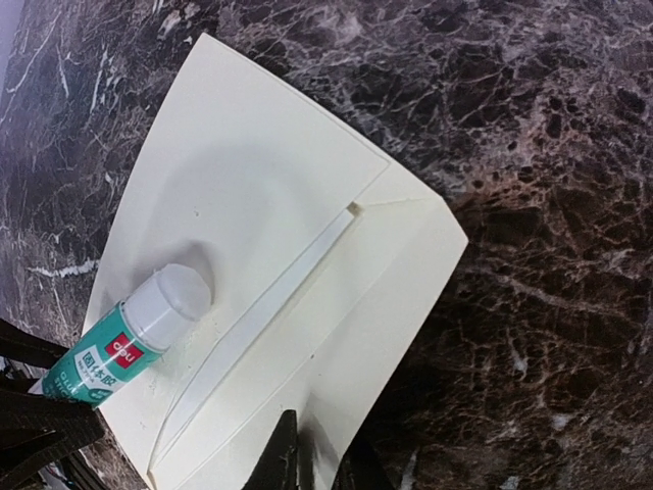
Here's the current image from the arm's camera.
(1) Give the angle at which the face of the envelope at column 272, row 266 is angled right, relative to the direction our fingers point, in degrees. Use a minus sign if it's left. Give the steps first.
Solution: Normal (right, down, forward): x=-0.47, y=0.04, z=-0.88
Fingers: x=-0.02, y=-0.43, z=0.90
Result: -31
